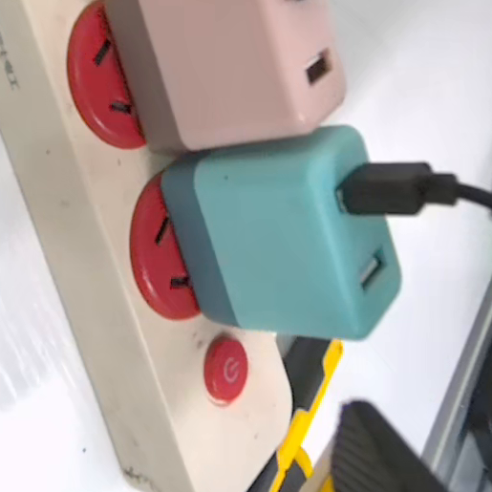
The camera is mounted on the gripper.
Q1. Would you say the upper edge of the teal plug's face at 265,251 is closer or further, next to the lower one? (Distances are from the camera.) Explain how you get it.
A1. Normal (right, down, forward): (-0.49, 0.46, -0.74)
Result: Closer.

